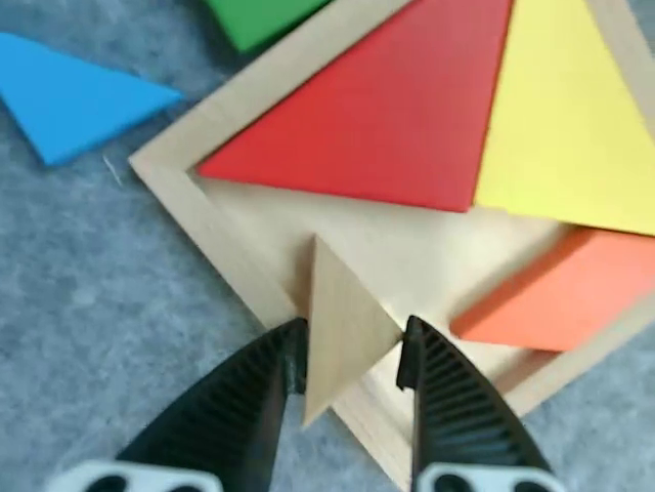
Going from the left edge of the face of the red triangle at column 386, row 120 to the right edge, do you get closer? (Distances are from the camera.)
No
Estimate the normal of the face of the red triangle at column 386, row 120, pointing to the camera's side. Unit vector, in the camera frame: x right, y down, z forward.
(0.12, 0.21, -0.97)
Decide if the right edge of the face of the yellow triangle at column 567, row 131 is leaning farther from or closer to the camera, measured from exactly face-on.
Farther
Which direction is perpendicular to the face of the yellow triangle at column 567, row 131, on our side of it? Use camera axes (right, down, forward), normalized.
(0.12, 0.20, -0.97)
